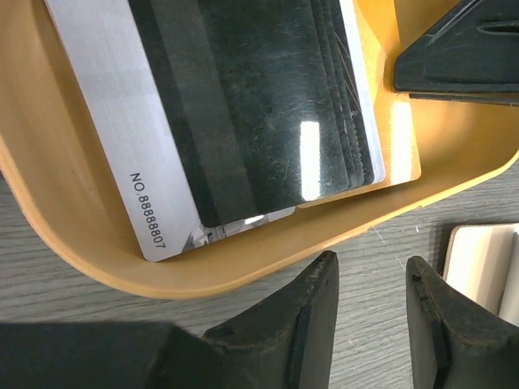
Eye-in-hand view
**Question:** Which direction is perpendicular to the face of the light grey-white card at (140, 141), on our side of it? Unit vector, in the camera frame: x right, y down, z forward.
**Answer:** x=0.13, y=0.10, z=-0.99

